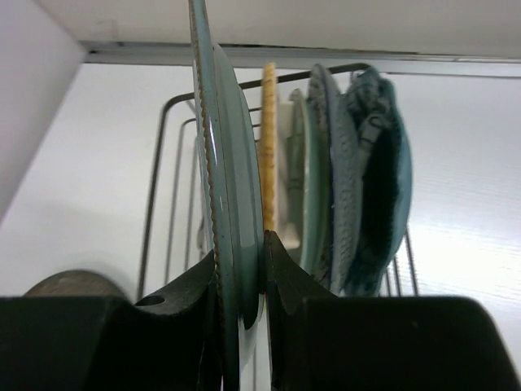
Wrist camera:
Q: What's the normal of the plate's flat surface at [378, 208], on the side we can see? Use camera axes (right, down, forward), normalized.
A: x=-0.98, y=-0.01, z=-0.21
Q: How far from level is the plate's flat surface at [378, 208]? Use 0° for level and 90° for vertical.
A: 63 deg
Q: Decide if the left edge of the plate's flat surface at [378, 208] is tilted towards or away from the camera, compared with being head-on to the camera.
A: away
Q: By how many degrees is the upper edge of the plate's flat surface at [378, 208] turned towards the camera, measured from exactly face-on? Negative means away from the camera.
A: 0
